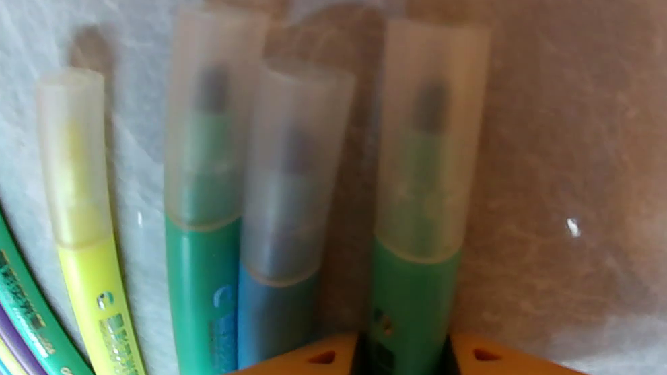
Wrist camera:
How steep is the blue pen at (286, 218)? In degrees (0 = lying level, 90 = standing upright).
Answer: 6 degrees
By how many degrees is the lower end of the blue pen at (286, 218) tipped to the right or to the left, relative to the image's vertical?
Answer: left by 8 degrees
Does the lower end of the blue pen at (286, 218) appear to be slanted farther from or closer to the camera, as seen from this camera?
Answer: farther
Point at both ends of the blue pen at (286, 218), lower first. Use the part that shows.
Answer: (270, 371) and (311, 63)
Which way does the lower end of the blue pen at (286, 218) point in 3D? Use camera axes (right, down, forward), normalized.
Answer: (-0.17, 0.92, 0.36)
